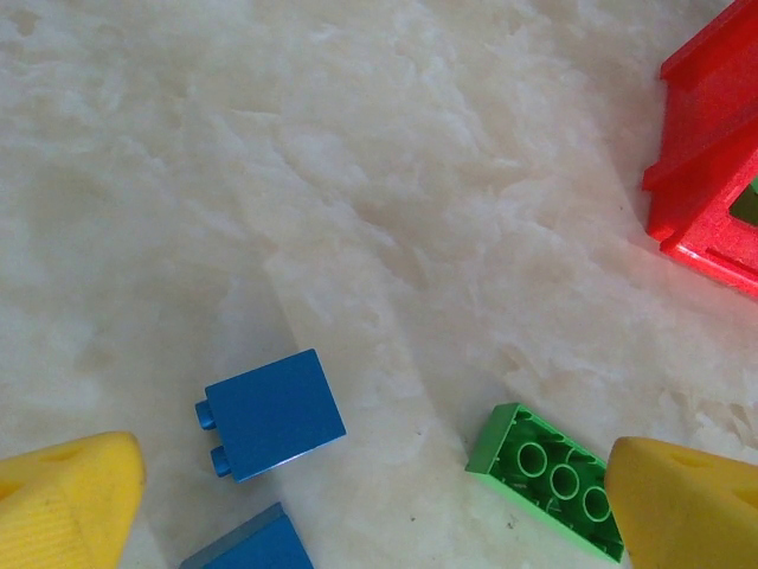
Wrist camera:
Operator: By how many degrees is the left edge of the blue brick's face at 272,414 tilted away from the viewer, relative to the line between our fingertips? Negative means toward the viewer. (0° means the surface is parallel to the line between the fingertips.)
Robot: -14
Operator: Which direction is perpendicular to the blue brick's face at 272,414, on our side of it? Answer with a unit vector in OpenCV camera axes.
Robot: [0.26, -0.32, -0.91]
